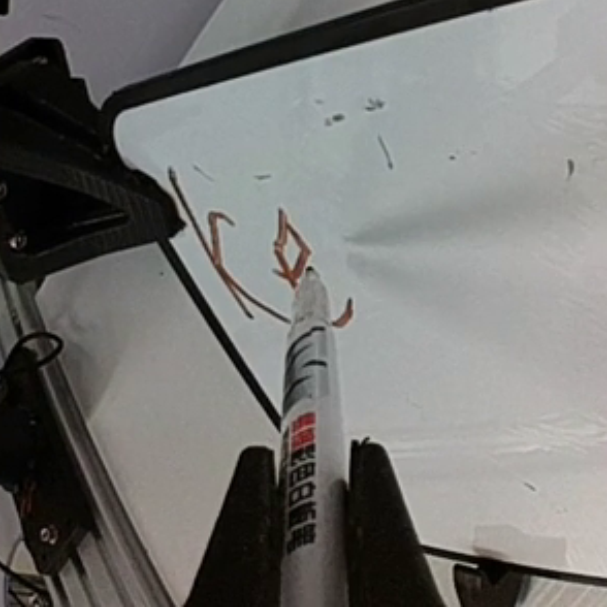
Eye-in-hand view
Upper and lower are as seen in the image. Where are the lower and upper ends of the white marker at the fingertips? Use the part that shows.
x=317, y=606 and x=311, y=269
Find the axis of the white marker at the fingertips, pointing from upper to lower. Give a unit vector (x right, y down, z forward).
x=0.00, y=0.43, z=-0.90
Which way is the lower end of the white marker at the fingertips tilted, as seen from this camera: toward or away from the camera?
toward
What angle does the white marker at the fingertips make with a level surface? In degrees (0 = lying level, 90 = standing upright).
31°
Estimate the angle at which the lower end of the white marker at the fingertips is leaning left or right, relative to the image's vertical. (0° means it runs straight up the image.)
right by 1°
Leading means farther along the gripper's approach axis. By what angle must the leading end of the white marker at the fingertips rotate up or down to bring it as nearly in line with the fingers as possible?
turn it up by 16°
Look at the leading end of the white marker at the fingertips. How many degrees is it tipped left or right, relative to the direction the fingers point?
left by 1°
